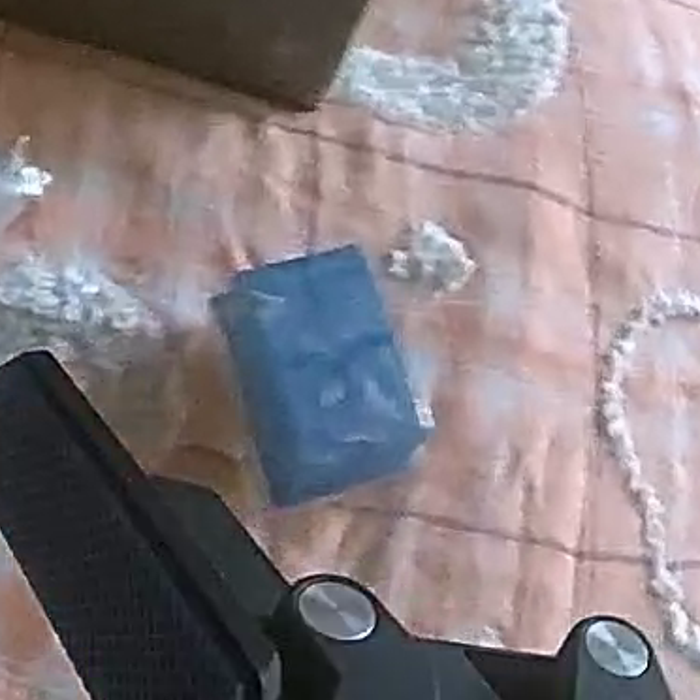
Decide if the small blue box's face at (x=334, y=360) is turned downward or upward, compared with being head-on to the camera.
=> up
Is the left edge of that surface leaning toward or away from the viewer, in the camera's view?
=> toward
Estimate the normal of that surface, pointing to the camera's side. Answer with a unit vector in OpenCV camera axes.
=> x=0.35, y=-0.43, z=-0.83
